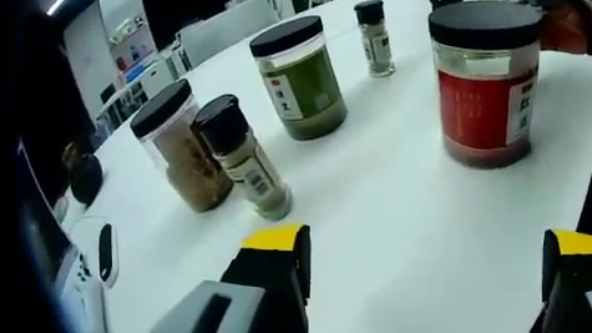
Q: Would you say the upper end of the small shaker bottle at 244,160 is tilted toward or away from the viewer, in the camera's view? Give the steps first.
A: Ends: upper 210,101; lower 286,215
Axis, lower to upper (right, down, forward): x=-0.42, y=-0.69, z=-0.59
Result: toward
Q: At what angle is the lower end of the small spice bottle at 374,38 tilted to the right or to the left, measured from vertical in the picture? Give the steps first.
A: Ends: lower 383,76; upper 366,0
Result: right by 13 degrees
